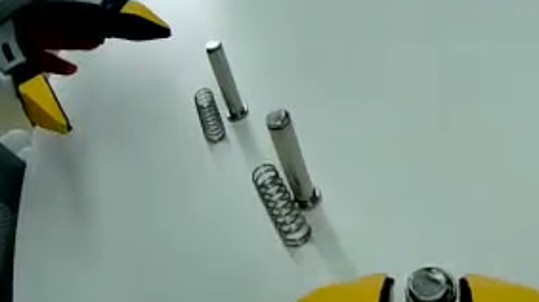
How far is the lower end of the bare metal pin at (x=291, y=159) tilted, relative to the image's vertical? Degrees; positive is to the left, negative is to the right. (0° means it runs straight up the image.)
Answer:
-20
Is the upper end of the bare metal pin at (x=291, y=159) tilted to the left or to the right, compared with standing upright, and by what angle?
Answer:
1° left
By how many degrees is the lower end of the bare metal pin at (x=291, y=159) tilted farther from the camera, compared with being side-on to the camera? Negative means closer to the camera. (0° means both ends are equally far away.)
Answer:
43
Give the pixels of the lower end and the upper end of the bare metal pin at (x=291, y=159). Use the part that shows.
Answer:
(x=310, y=207) and (x=274, y=110)
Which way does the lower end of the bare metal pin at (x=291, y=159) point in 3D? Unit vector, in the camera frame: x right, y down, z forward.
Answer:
x=0.28, y=0.71, z=0.64
